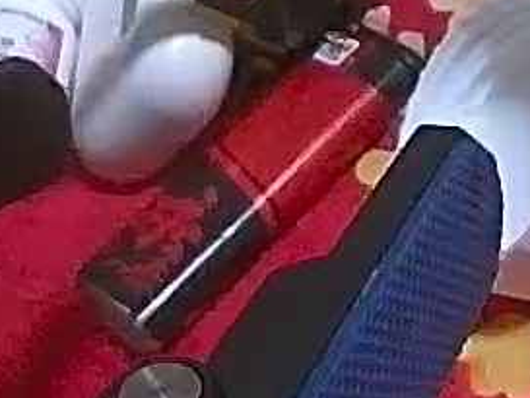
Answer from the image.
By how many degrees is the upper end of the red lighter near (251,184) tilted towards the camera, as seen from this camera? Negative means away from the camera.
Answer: -18
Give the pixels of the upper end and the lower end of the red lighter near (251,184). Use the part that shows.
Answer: (401,36) and (107,334)
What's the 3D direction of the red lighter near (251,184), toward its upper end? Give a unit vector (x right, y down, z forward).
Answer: (0.68, -0.67, 0.29)
